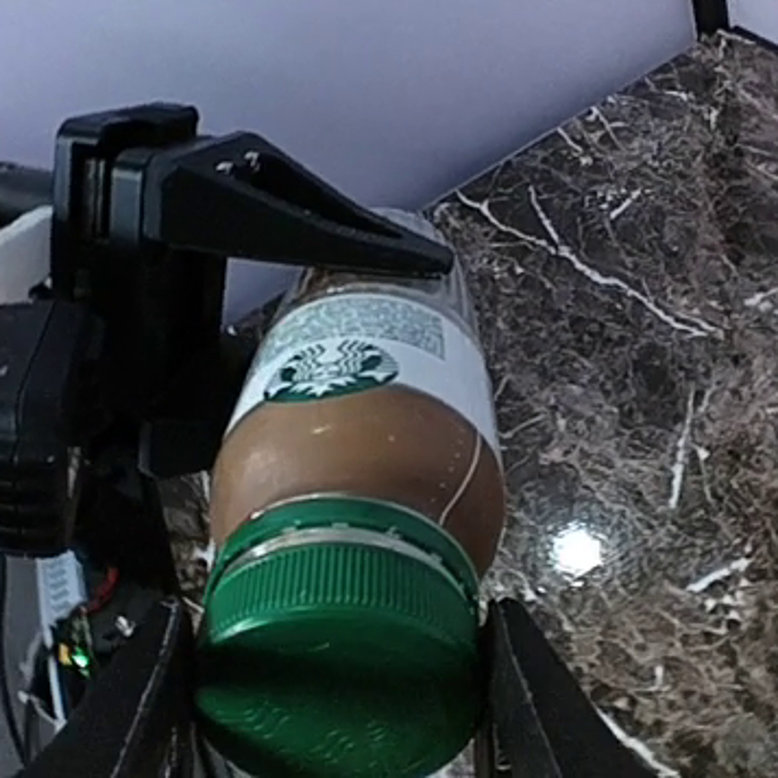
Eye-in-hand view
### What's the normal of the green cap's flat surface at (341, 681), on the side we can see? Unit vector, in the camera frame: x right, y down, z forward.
(0.05, 0.28, -0.96)

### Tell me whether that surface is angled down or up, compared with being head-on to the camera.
Down

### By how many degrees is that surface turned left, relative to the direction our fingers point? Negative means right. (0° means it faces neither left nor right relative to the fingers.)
1

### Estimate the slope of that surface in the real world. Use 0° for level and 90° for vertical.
56°

